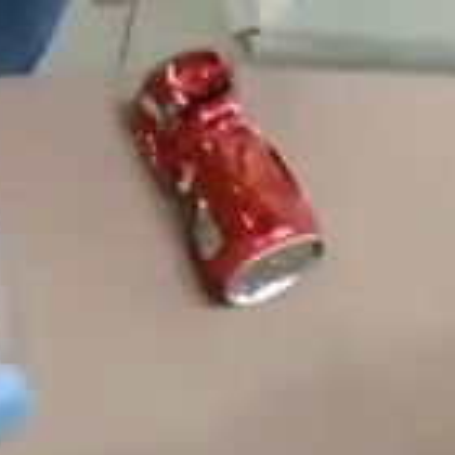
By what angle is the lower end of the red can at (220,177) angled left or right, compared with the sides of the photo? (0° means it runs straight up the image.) 29 deg right
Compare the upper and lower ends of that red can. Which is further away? the upper end
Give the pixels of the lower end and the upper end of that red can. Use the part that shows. (284,289) and (158,65)
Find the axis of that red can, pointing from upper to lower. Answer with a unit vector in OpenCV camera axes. (0.45, 0.78, -0.43)
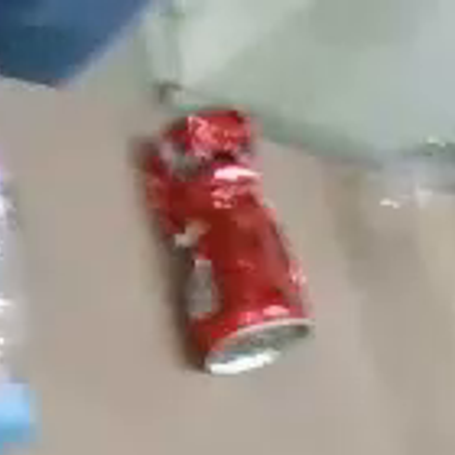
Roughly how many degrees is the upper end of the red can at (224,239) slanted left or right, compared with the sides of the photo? 19 deg left
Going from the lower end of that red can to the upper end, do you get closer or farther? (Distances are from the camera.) farther
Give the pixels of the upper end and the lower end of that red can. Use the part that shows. (183,116) and (267,362)
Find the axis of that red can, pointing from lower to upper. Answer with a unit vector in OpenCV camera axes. (-0.31, -0.84, 0.44)
